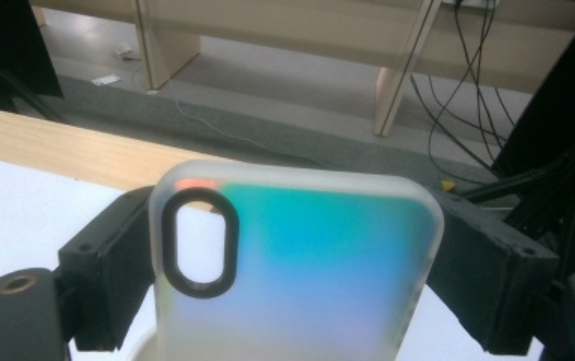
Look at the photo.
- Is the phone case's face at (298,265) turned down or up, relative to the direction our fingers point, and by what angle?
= down by 6°
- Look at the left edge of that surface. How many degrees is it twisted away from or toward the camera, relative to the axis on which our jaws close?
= away by 1°
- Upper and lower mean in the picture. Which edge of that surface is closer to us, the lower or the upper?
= upper
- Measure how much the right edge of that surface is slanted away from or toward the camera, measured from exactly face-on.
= away by 7°
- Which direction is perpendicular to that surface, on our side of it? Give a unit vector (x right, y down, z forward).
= (0.08, 0.40, -0.91)
